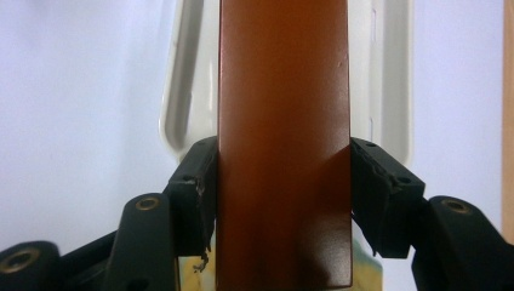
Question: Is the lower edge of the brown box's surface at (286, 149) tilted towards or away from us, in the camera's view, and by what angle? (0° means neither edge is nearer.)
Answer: Towards by 3°.

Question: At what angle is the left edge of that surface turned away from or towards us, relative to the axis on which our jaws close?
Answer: Towards by 2°.

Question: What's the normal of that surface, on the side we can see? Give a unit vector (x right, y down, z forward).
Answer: [0.04, -0.06, -1.00]

